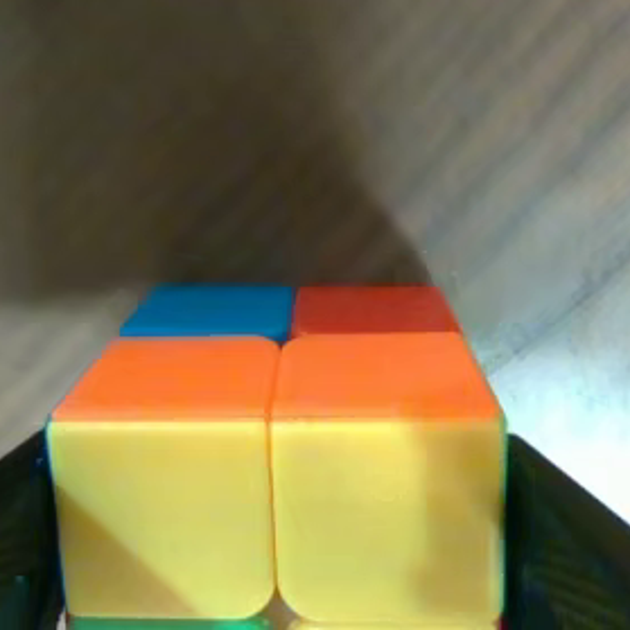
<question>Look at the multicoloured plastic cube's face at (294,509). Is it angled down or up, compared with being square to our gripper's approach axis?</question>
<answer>up</answer>
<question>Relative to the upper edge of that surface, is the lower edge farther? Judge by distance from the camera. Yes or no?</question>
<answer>yes</answer>
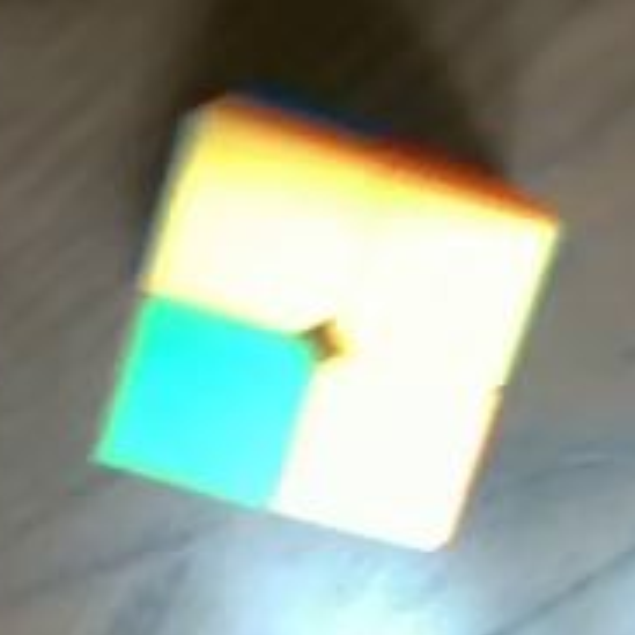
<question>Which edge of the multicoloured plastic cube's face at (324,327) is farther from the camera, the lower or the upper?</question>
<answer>the lower edge</answer>
